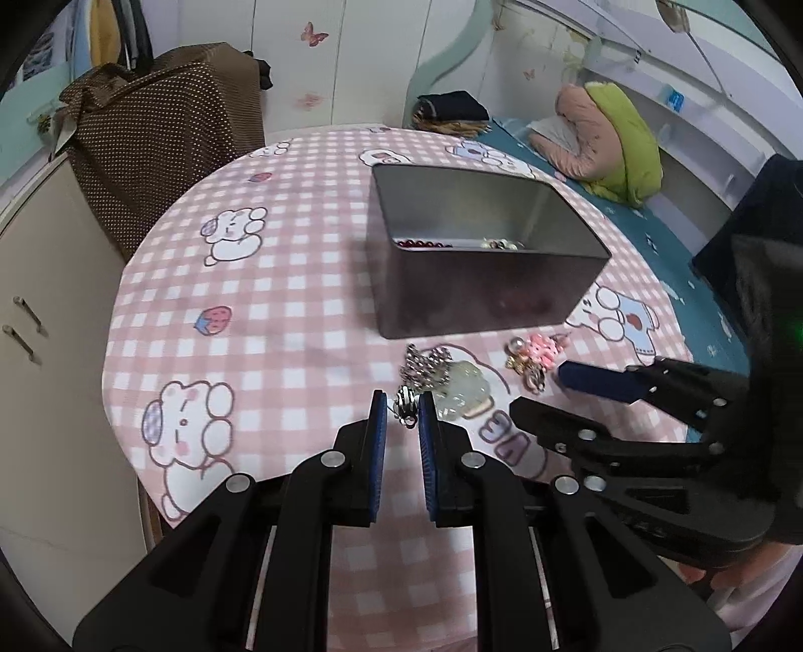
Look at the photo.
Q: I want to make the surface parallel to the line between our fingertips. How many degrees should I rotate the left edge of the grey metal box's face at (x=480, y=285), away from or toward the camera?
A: turn it 10 degrees away from the camera
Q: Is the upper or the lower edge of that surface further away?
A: lower
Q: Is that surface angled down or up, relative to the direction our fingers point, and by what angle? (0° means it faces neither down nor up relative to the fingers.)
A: 38 degrees down
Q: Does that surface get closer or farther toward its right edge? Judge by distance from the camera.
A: farther
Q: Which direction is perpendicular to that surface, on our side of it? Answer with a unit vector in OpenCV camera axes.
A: [0.17, 0.80, -0.58]
